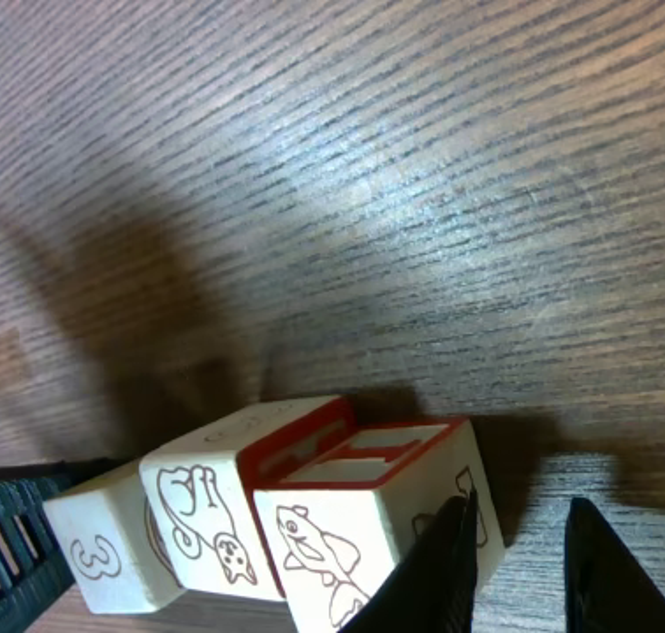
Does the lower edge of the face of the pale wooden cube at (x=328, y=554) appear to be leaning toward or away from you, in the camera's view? Away from me
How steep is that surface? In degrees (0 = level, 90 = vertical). 3 deg
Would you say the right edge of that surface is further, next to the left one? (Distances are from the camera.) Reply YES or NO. NO
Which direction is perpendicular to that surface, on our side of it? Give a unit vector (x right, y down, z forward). x=-0.65, y=0.18, z=-0.74
